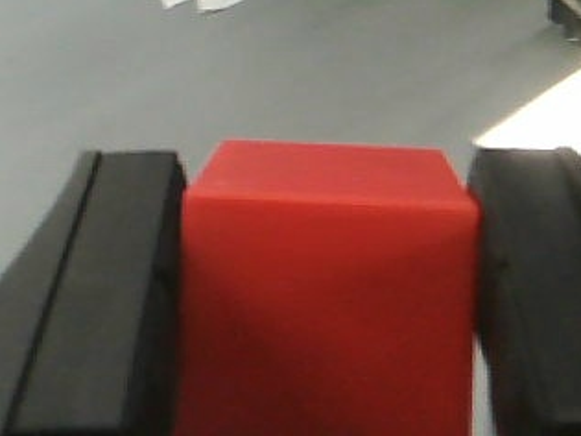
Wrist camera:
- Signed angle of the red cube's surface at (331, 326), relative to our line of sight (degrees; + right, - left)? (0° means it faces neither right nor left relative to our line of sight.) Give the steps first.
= Normal (right, down, forward): x=-0.04, y=0.47, z=-0.88
Result: 0
